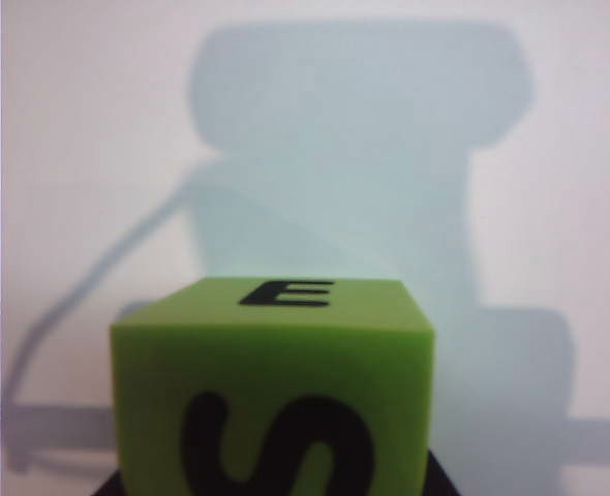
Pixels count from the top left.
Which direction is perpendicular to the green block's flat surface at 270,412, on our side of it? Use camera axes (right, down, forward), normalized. [-0.09, 0.11, -0.99]
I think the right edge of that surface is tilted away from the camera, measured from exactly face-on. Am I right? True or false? False.
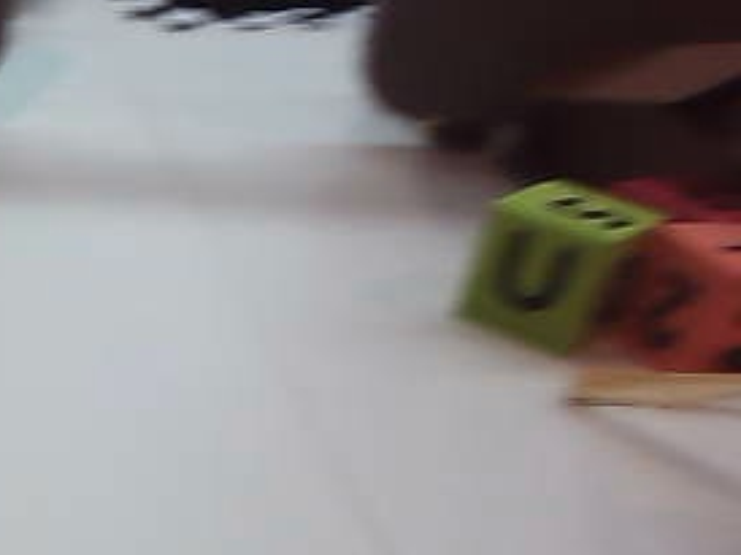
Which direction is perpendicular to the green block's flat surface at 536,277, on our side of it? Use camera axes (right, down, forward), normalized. [-0.50, 0.24, -0.83]
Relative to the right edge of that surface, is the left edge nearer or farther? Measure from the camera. Farther.
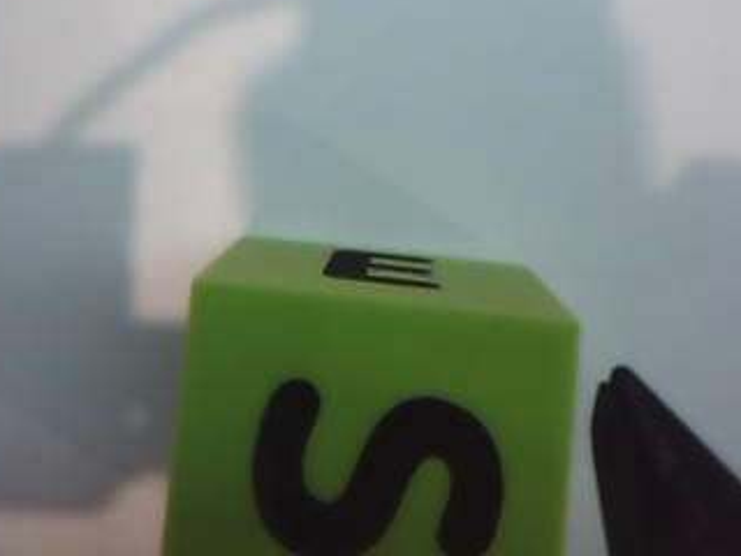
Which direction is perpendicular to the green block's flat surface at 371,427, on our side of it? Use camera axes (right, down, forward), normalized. [-0.01, 0.10, -0.99]
